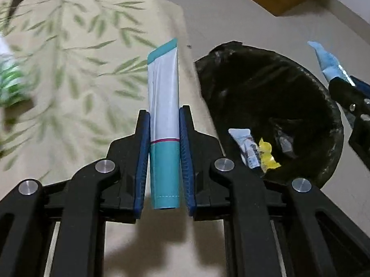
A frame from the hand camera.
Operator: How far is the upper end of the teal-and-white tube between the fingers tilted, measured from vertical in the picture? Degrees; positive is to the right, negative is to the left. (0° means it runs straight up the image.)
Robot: -3
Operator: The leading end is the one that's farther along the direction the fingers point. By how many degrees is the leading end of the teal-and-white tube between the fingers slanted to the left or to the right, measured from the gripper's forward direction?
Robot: 3° left
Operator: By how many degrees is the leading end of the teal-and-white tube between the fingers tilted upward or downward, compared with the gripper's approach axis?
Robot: 34° up
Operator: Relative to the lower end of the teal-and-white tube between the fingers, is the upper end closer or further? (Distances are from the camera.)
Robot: further
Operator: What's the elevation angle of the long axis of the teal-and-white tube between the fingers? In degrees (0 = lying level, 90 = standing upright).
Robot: 3°
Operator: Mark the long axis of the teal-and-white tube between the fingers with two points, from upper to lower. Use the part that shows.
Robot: 160,39 and 167,208
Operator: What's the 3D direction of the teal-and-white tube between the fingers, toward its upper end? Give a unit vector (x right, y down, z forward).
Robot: x=-0.08, y=-0.92, z=0.37
